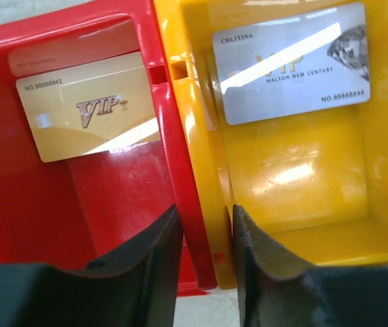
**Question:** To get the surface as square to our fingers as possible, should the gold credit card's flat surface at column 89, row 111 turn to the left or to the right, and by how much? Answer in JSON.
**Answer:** {"turn": "right", "degrees": 5}

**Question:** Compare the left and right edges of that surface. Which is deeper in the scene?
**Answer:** the left edge

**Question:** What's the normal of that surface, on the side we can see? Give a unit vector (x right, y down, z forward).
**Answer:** [-0.16, 0.23, -0.96]

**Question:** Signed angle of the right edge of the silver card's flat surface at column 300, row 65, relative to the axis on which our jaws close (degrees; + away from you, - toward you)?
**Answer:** -4

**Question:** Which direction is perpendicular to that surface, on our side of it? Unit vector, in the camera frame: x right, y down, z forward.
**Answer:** [-0.16, 0.22, -0.96]

